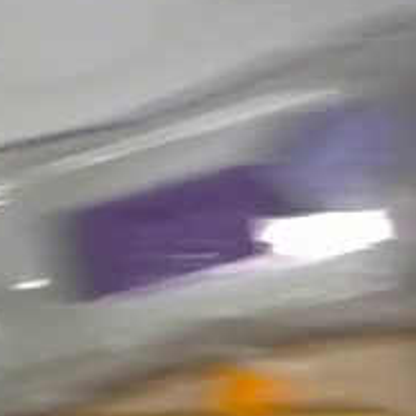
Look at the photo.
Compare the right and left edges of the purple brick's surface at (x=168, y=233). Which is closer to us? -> Left.
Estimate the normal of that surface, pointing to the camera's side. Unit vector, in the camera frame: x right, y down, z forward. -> [0.19, -0.06, -0.98]
